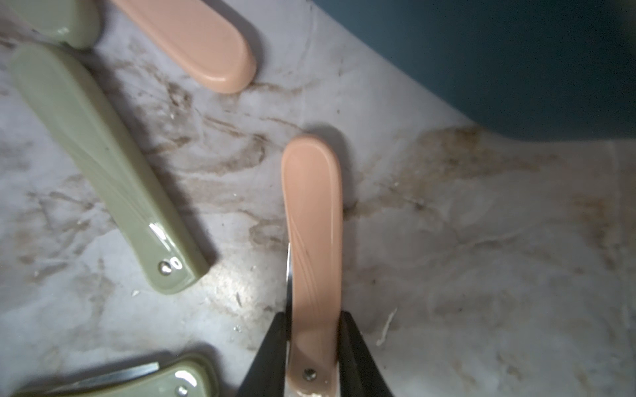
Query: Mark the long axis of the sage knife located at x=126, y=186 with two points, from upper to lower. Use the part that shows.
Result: x=35, y=42 and x=189, y=286
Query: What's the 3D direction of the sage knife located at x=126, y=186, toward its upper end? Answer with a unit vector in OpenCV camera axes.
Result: [-0.51, -0.85, -0.09]
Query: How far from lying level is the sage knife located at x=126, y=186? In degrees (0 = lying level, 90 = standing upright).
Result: 0 deg
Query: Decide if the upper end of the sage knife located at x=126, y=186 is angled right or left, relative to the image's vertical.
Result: left
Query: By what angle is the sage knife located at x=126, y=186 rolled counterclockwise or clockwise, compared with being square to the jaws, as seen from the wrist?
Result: counterclockwise by 33 deg
